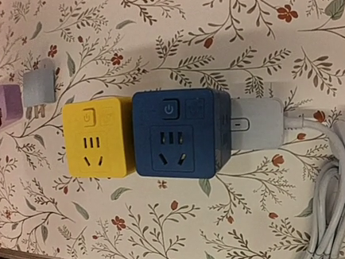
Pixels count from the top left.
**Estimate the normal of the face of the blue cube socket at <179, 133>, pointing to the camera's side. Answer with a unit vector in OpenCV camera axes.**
x=-0.36, y=0.09, z=-0.93

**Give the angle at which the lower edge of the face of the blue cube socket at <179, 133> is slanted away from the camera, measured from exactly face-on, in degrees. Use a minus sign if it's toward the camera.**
6

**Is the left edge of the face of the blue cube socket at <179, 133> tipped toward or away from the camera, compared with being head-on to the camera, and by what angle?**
20° away

